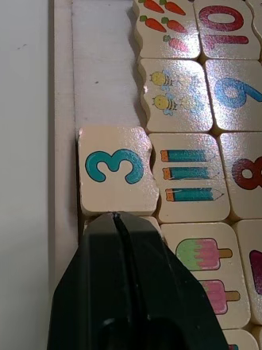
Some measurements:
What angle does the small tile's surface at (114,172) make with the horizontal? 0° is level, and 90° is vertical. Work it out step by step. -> Normal (right, down, forward): [0.22, -0.40, -0.89]
Up: [0.17, -0.37, -0.91]
Result: 4 degrees
